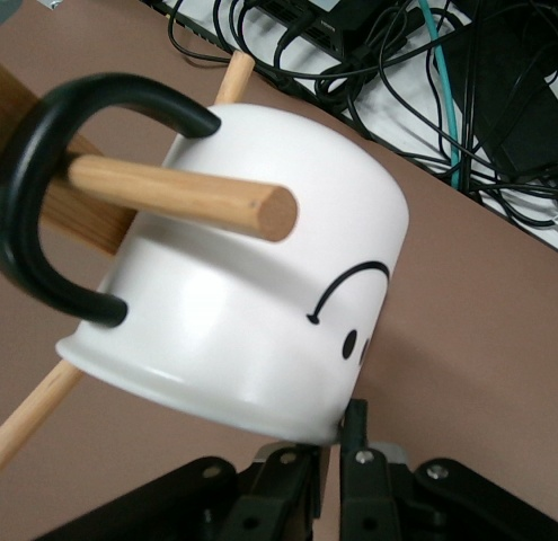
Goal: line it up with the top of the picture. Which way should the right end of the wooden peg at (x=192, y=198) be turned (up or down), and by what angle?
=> turn it up by 11°
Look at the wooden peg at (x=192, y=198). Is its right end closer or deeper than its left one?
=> closer
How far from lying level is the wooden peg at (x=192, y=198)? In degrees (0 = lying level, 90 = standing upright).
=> 24°
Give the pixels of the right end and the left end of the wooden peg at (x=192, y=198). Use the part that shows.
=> (x=296, y=219) and (x=67, y=174)
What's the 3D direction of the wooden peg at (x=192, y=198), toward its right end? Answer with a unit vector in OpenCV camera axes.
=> (0.75, 0.21, -0.62)
